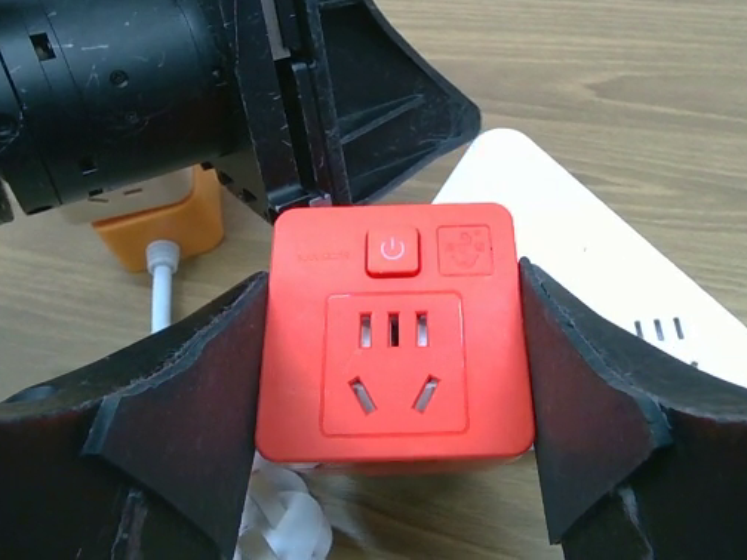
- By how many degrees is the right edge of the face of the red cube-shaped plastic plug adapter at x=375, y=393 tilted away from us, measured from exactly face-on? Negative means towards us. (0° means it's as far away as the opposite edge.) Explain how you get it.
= Normal (right, down, forward): (-0.06, -0.26, -0.96)
Result: -3
